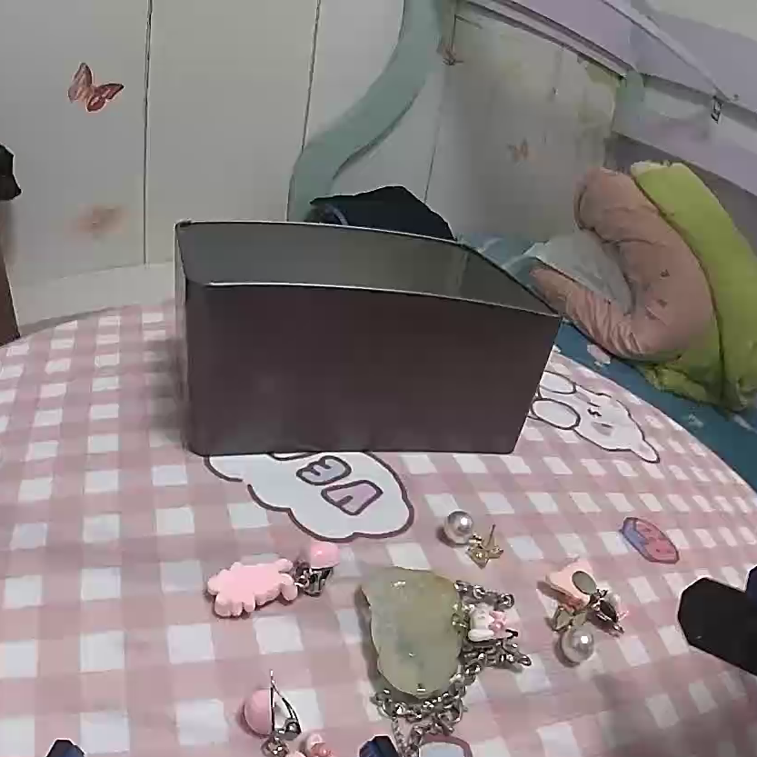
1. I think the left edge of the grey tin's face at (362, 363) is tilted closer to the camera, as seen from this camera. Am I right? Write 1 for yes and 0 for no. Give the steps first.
Normal (right, down, forward): [0.31, 0.50, -0.81]
Result: 1
